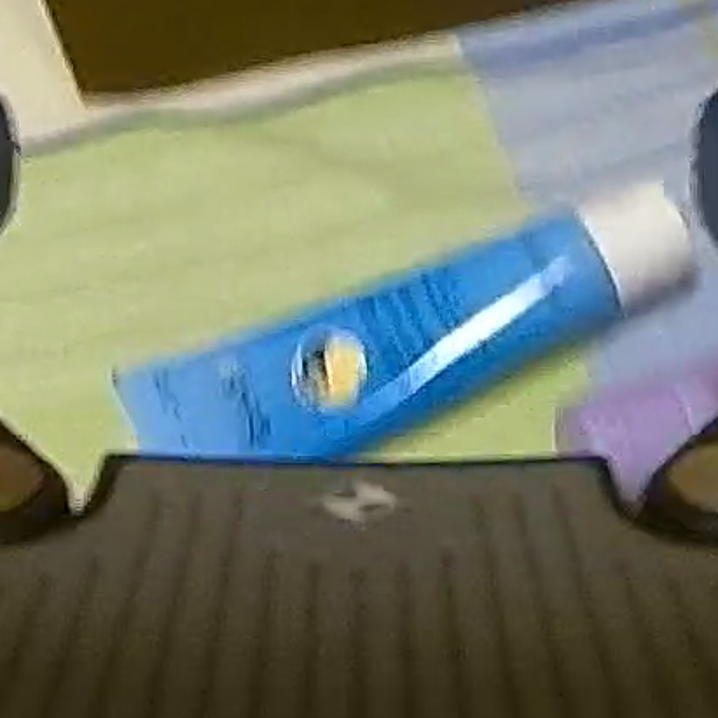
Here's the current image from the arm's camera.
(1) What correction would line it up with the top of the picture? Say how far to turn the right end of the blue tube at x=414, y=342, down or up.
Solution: Turn it down by 23 deg.
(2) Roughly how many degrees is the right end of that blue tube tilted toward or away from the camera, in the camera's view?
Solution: Toward the camera by 3 deg.
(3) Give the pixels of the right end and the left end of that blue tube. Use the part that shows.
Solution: x=685, y=220 and x=137, y=447
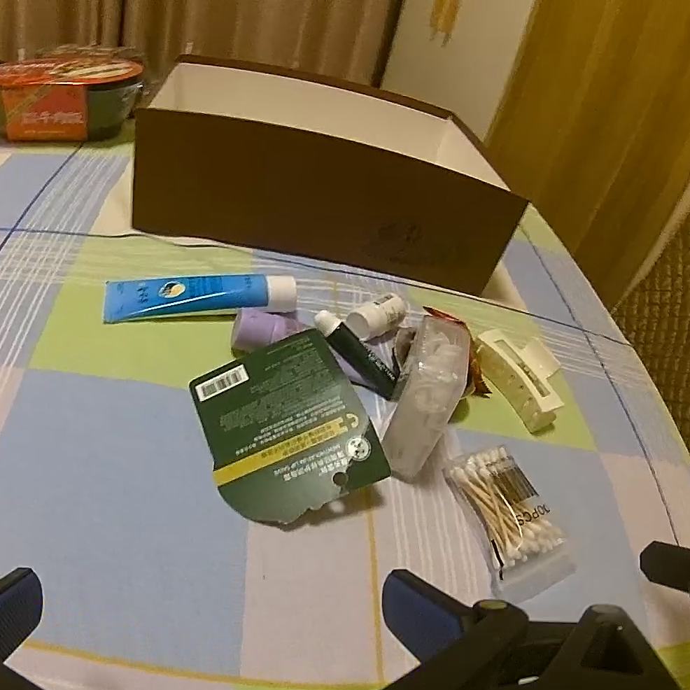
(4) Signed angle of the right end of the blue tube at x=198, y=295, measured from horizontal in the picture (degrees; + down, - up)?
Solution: -4
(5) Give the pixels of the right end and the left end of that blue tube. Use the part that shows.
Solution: x=295, y=290 and x=102, y=304
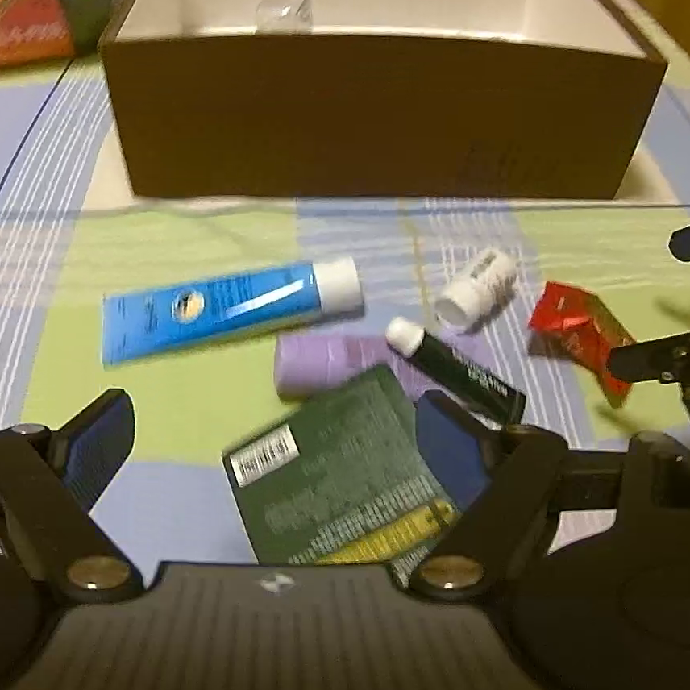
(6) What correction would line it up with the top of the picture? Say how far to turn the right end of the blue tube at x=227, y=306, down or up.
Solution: Turn it down by 11 deg.
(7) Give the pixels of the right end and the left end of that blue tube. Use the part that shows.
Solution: x=358, y=280 and x=96, y=332
